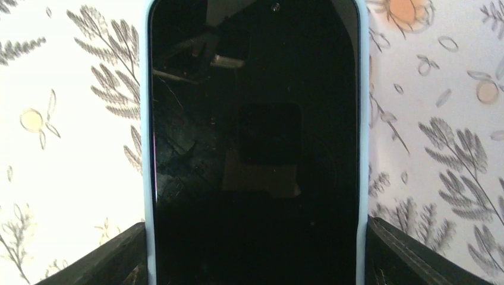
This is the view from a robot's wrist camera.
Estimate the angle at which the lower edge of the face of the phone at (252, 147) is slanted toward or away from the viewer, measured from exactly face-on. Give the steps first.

Normal (right, down, forward): x=0.00, y=0.01, z=-1.00
Result: 2° away from the viewer

